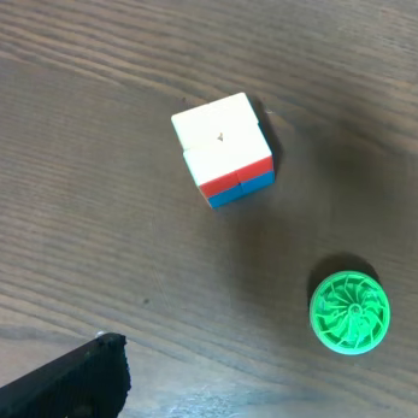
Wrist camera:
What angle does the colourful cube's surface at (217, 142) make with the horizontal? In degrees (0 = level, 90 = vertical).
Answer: 1 degree
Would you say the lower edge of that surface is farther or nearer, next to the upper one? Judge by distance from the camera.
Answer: nearer
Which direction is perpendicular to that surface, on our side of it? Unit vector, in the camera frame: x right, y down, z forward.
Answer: (-0.14, -0.26, -0.95)
